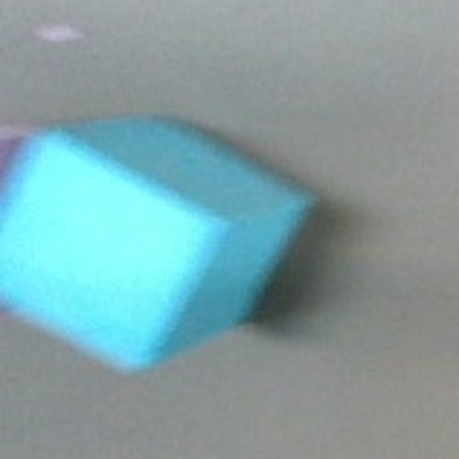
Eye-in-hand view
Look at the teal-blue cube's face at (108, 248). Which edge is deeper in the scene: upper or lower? lower
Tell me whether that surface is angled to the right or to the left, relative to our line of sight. left
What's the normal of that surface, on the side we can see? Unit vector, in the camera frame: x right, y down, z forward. [-0.45, 0.19, -0.87]
